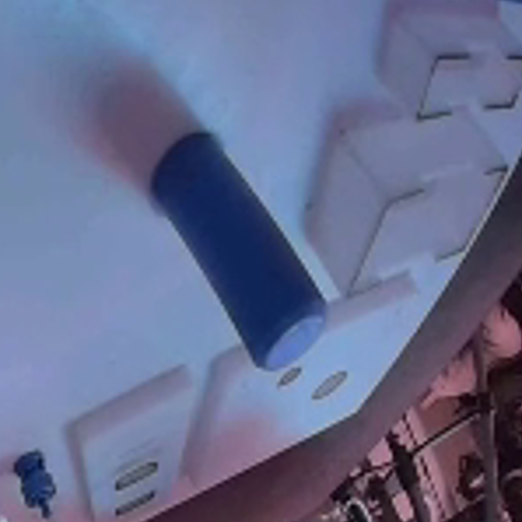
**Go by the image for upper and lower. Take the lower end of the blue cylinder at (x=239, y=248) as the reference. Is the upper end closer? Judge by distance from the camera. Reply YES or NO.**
NO

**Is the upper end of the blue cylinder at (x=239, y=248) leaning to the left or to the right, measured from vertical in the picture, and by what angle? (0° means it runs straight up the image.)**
32 degrees left

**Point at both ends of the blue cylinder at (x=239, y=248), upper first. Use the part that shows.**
(x=170, y=148) and (x=300, y=356)

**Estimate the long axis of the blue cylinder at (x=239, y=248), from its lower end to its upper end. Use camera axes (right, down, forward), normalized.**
x=-0.55, y=-0.73, z=0.41

